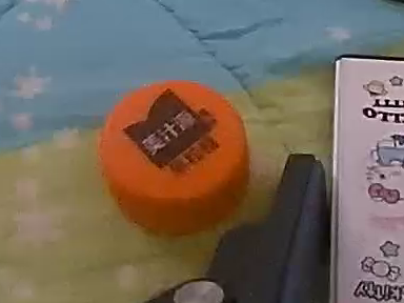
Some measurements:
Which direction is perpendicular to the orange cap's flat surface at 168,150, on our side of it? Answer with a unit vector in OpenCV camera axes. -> [-0.06, -0.51, -0.86]
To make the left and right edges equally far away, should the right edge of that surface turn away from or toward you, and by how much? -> Turn it away from me by 7°.
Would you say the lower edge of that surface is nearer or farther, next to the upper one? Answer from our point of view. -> Nearer.
